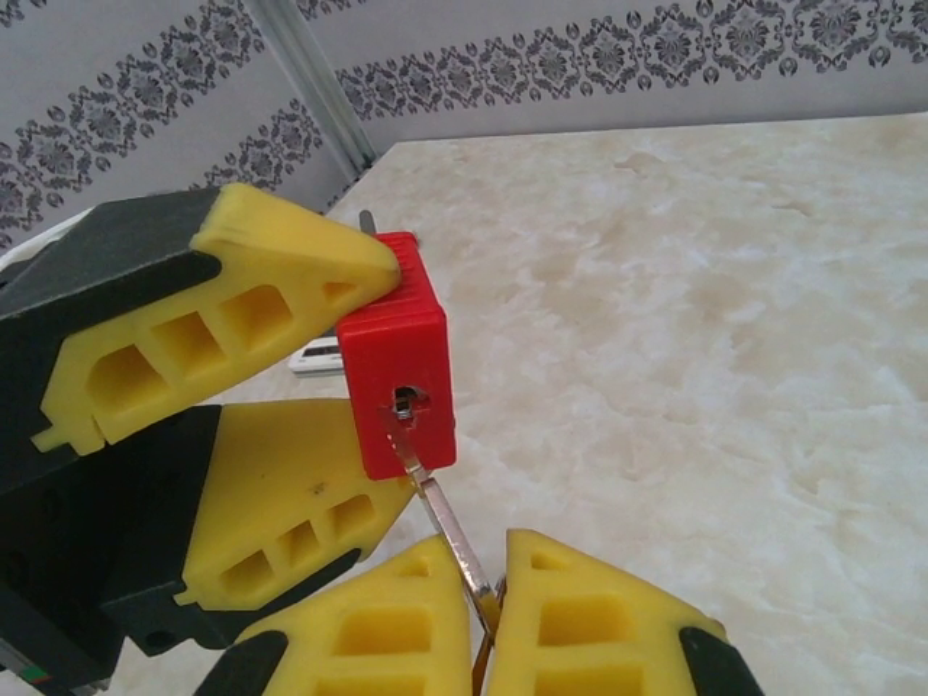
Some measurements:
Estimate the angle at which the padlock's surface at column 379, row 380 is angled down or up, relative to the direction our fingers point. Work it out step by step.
Normal (right, down, forward): (0.25, 0.49, -0.83)
Fingers: (0.00, -0.43, 0.91)
Result: down by 5 deg
